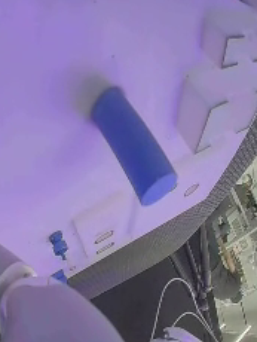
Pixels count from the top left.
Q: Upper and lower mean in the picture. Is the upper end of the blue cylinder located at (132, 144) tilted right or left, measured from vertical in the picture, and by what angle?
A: 34 deg left
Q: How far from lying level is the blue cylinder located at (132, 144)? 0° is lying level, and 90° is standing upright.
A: 84 deg
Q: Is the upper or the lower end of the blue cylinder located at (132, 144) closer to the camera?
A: the lower end
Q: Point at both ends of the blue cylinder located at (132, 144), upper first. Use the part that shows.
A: (96, 98) and (163, 196)
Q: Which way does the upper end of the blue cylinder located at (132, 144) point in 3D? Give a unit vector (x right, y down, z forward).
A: (-0.56, -0.75, 0.36)
